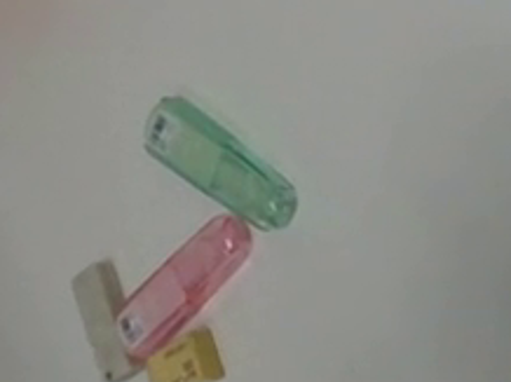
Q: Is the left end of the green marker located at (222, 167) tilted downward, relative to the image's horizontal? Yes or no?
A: No.
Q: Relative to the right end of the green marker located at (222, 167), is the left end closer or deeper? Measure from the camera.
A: Deeper.
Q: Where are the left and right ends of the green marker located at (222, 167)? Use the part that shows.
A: (149, 113) and (292, 219)
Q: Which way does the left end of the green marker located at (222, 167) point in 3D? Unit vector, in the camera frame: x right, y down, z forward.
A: (-0.67, -0.50, 0.56)
